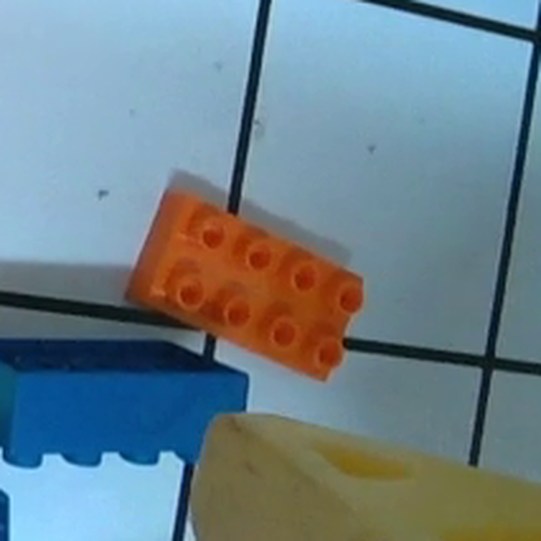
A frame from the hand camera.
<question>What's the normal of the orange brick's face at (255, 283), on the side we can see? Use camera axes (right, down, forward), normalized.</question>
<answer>x=0.63, y=0.16, z=-0.76</answer>
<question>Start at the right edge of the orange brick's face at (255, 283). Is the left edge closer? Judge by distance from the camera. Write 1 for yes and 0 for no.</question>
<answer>1</answer>
